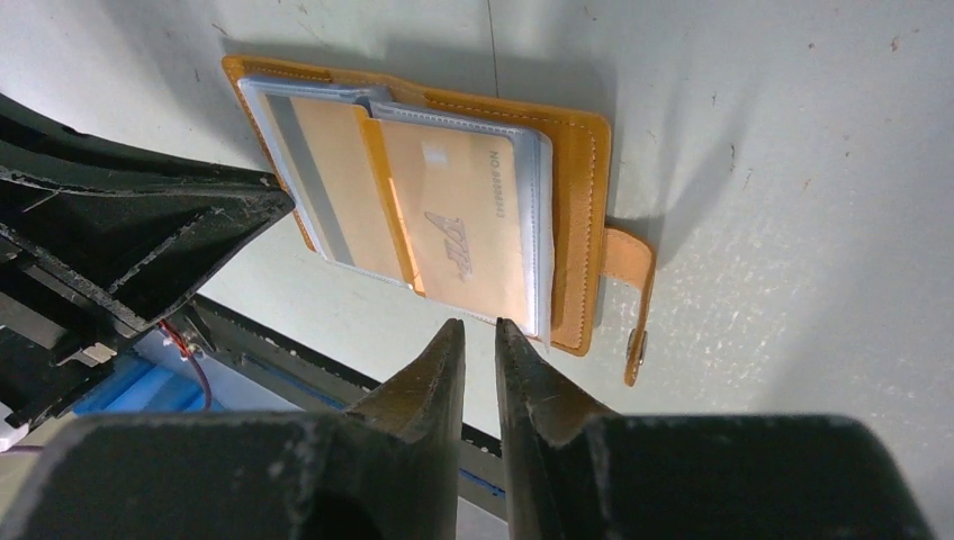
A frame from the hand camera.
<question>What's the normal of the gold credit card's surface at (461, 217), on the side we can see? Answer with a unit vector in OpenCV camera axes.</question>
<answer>(-0.45, 0.64, -0.62)</answer>
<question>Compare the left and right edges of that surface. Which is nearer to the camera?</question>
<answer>the right edge</answer>
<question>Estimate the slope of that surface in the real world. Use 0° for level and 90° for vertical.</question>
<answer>2 deg</answer>
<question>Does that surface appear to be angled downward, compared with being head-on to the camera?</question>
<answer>yes</answer>
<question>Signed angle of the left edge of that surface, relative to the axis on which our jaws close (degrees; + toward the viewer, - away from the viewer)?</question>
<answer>-27</answer>
